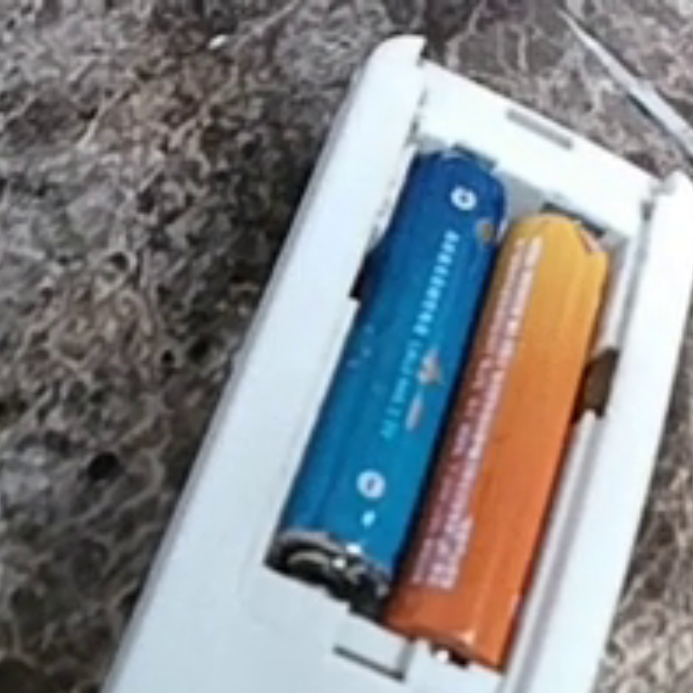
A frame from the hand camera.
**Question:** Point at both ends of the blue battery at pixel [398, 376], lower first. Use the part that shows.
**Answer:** [322, 594] and [469, 156]

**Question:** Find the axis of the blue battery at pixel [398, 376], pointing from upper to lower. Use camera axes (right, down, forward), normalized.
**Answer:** x=-0.29, y=0.80, z=-0.52

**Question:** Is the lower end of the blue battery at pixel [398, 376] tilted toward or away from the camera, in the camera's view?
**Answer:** Toward the camera

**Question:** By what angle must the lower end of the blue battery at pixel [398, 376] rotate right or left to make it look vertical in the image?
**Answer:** Turn it 19 deg right

